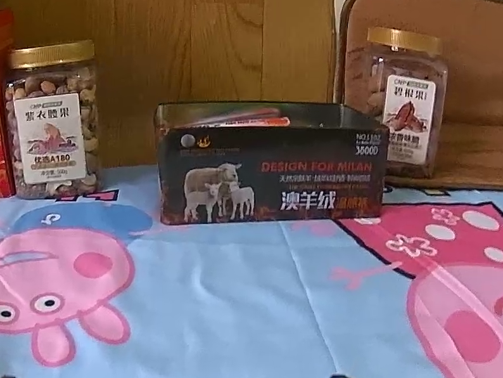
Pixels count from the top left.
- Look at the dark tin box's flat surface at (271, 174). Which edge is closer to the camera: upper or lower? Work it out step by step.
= Normal (right, down, forward): (0.19, 0.35, -0.92)
Result: upper
